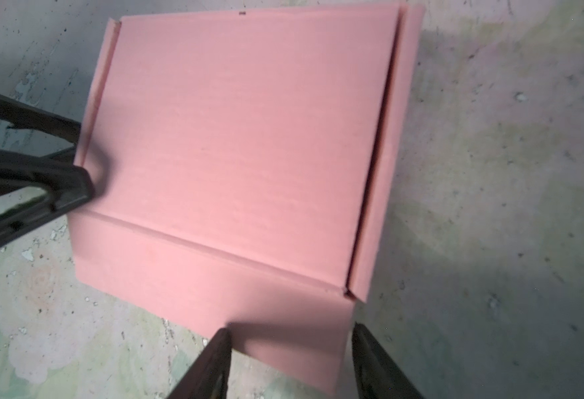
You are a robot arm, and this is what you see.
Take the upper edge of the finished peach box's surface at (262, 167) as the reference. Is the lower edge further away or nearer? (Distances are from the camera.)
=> nearer
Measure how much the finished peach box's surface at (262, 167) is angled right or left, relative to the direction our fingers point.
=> left by 20 deg
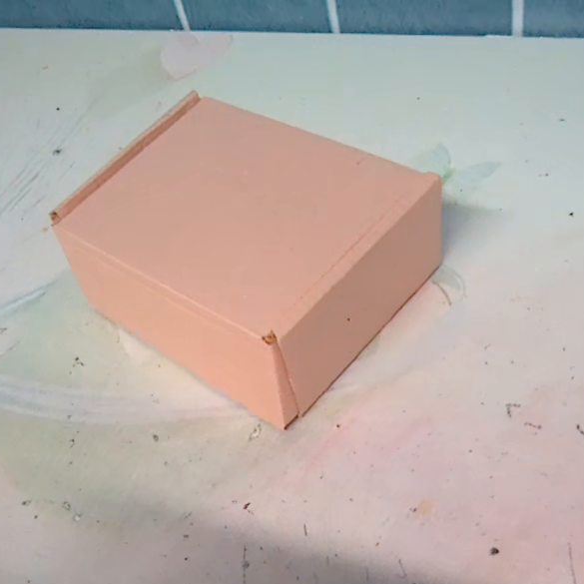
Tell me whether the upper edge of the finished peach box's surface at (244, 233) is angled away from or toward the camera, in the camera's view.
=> away
